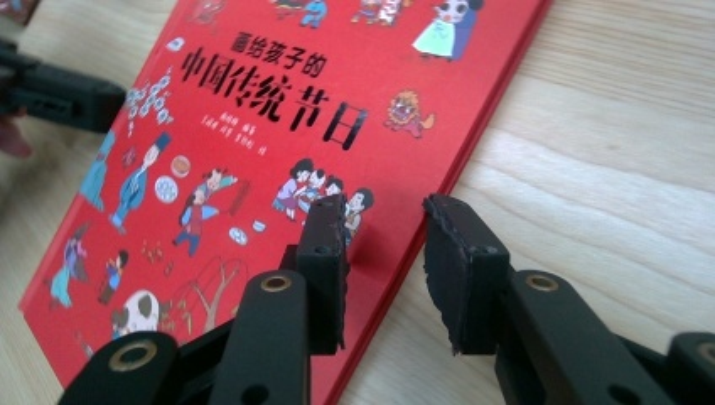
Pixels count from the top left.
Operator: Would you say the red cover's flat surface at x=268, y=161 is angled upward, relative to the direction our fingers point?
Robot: yep
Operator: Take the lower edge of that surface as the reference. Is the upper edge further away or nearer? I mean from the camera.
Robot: further away
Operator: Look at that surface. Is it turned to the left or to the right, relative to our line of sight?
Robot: to the left
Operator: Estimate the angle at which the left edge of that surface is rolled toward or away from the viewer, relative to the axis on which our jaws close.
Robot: away from the viewer by 24 degrees
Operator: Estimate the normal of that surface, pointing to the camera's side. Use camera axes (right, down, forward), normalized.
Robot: (-0.41, -0.26, -0.88)
